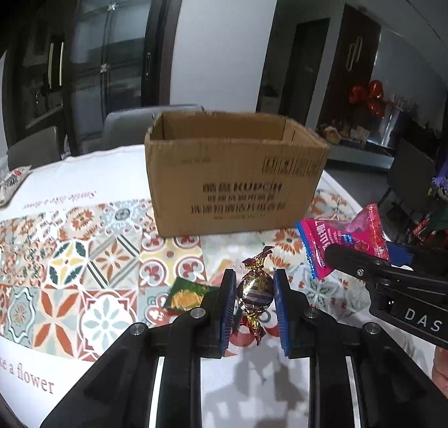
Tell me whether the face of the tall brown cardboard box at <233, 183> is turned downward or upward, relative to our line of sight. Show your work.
Normal (right, down, forward): x=0.15, y=0.68, z=-0.72
Result: down
